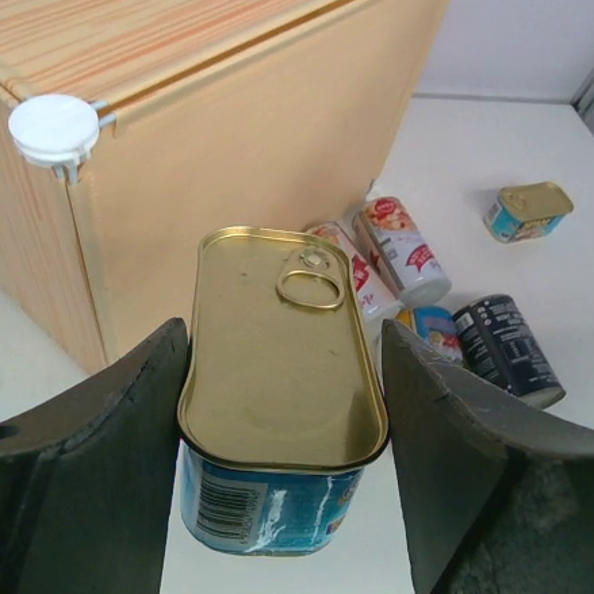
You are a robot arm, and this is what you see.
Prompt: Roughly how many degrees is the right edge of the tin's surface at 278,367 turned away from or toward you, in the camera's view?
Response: away by 9 deg

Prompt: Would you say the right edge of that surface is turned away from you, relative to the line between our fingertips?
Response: yes

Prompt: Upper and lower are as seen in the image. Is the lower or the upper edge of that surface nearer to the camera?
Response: lower

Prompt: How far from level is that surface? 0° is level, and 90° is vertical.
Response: 15 deg

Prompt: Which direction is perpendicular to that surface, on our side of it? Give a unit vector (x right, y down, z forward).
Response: [0.15, -0.75, -0.65]

